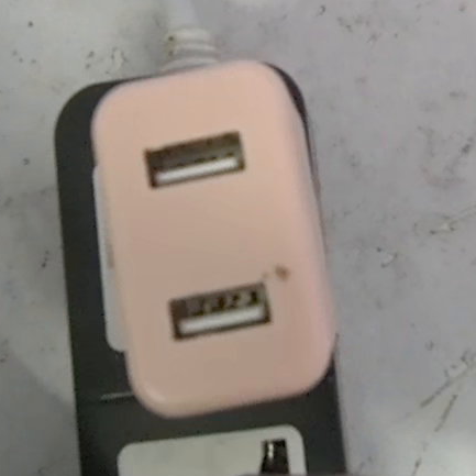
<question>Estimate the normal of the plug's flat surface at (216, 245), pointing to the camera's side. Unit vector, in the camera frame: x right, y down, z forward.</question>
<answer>x=-0.12, y=-0.02, z=-0.99</answer>
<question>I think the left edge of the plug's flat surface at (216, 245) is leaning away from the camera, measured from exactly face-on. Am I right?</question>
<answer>Yes</answer>
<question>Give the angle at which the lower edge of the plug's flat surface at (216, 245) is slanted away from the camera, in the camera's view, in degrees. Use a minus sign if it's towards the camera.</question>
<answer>-1</answer>
